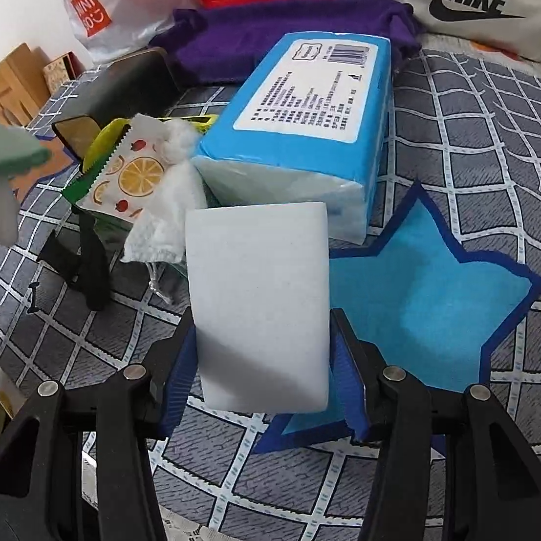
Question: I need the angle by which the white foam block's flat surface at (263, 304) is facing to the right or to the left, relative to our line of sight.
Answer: 7° left

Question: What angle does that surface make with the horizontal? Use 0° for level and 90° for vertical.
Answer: 26°

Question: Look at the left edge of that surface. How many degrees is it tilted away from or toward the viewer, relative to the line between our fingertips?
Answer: 7° away

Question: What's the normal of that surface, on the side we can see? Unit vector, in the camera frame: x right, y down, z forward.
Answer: (-0.11, 0.03, -0.99)

